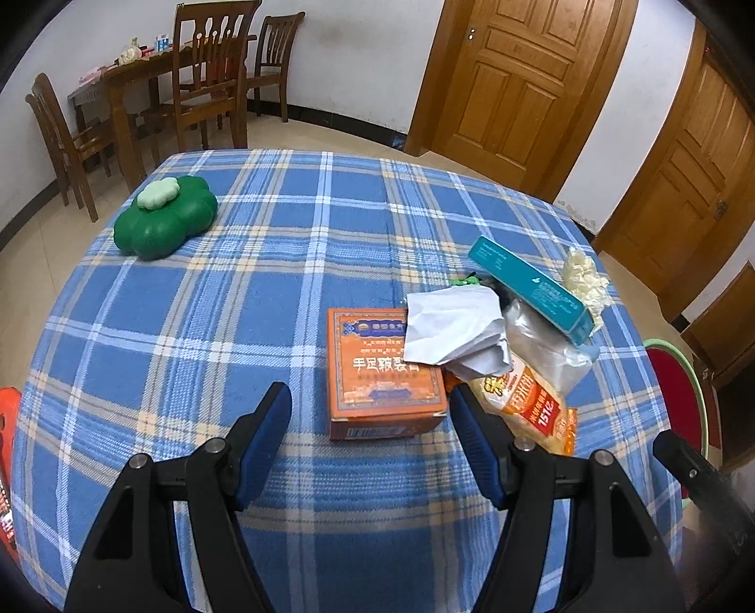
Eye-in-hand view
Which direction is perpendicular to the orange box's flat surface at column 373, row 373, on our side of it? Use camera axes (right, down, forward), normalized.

[0.15, -0.56, -0.82]

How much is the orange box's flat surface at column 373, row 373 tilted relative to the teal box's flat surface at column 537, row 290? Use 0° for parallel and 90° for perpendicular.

59 degrees

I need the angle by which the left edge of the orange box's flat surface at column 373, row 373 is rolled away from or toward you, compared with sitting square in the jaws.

toward by 7 degrees

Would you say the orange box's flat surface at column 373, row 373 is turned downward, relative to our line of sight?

no

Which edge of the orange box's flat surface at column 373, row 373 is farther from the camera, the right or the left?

right

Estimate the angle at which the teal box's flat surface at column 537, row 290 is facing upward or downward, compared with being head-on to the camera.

up by 15 degrees

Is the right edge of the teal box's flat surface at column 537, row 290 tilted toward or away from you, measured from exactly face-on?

toward

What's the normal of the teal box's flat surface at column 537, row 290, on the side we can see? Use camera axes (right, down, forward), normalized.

[-0.75, -0.20, -0.63]

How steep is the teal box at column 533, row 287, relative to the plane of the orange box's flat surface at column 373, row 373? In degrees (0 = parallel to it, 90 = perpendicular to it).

19 degrees

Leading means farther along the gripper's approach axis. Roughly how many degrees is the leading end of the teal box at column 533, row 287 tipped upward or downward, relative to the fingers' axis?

up by 23 degrees

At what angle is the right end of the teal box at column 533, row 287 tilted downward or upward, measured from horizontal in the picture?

down by 37 degrees

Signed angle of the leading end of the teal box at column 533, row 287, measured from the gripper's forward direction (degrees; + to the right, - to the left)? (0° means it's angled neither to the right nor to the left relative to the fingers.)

-27

